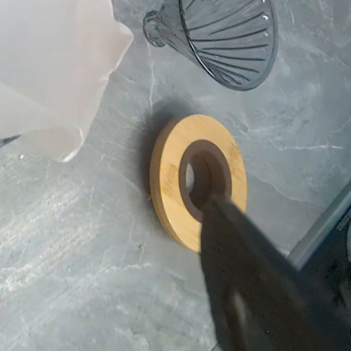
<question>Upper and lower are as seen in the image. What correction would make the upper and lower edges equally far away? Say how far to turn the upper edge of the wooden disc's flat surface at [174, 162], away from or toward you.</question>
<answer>Turn it 3° away from me</answer>
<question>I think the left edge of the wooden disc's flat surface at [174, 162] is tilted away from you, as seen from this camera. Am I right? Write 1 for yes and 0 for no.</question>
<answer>0</answer>
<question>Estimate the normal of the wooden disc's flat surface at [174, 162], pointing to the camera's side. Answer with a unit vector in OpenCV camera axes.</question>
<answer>(0.69, 0.06, -0.73)</answer>
